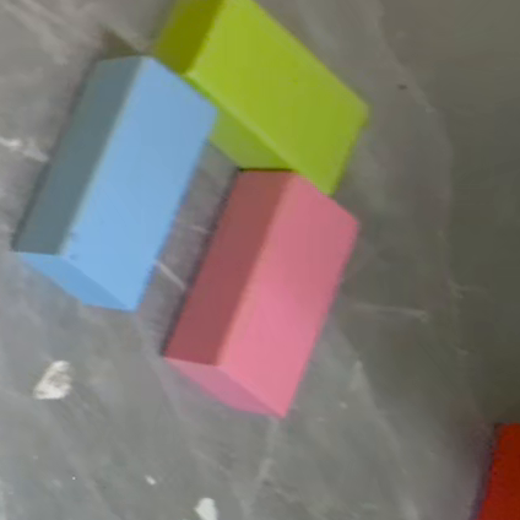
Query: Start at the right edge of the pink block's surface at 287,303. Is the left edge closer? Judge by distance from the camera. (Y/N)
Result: Y
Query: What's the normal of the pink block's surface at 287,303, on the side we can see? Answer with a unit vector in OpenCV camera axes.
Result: (0.83, 0.04, -0.55)
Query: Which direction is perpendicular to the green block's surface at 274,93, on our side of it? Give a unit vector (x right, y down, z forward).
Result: (0.83, 0.06, -0.55)
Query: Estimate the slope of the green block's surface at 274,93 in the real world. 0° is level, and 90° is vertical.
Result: 1 degree
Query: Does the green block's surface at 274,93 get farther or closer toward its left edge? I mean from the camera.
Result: closer
